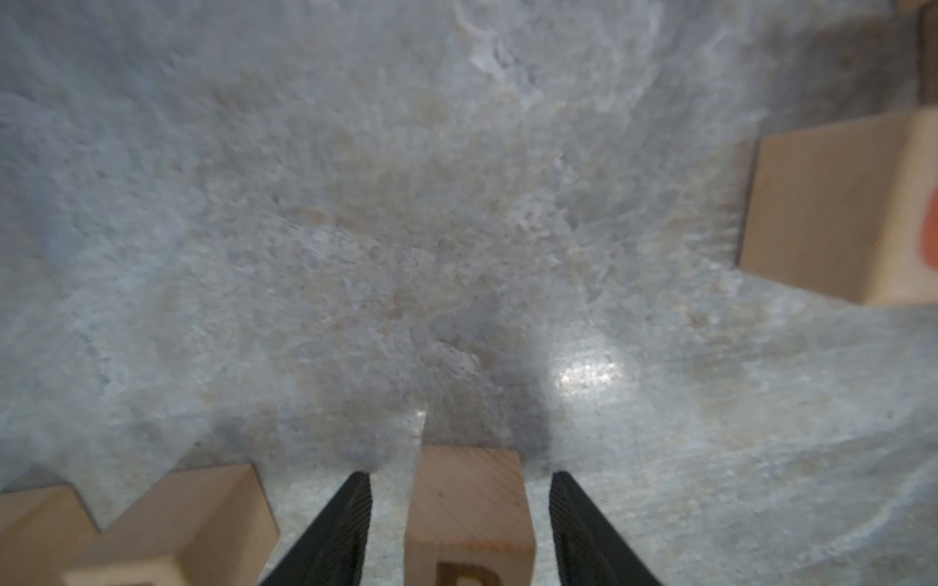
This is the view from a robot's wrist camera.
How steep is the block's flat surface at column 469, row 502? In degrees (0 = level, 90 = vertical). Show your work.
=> Normal (right, down, forward): [0.01, -0.96, -0.27]
Up: [0.01, 0.27, -0.96]
Result: 90°
